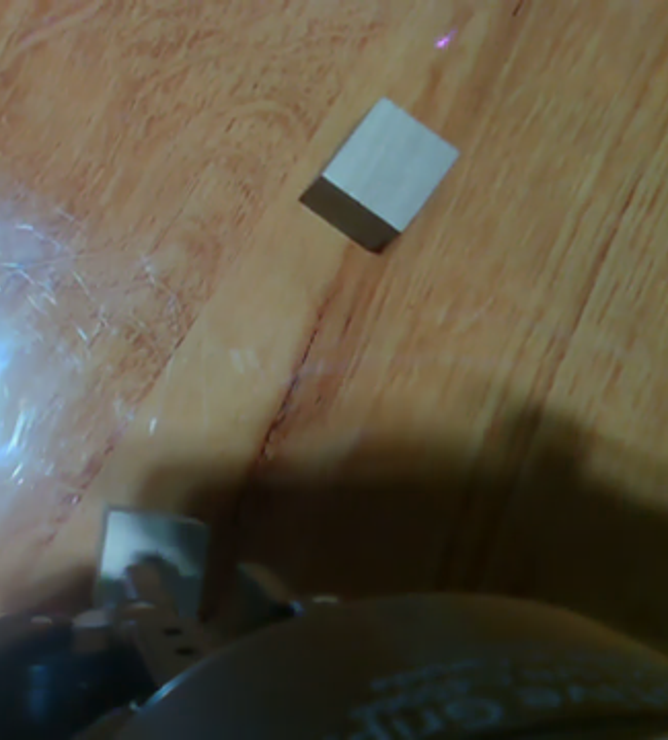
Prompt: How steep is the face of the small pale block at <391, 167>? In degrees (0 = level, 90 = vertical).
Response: 1 degree

